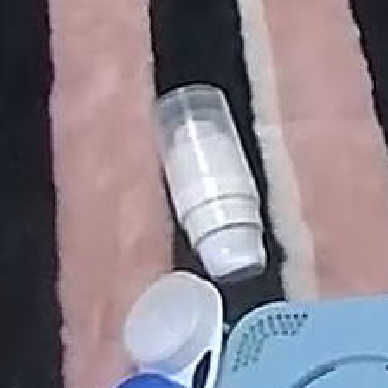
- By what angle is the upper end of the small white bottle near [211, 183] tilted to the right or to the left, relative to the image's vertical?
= left by 16°
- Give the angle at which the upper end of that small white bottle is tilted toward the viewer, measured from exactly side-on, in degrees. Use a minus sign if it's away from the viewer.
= -27
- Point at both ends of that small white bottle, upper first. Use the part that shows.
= [184, 87] and [238, 279]
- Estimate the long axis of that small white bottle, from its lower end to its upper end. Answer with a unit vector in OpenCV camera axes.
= [-0.22, -0.86, 0.45]
